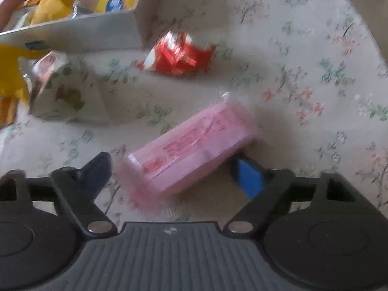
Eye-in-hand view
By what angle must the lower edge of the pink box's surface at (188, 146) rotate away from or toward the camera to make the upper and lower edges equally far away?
turn it 20° away from the camera

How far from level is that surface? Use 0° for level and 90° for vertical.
3°

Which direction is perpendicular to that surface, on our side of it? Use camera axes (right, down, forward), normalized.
(-0.03, -0.34, -0.94)

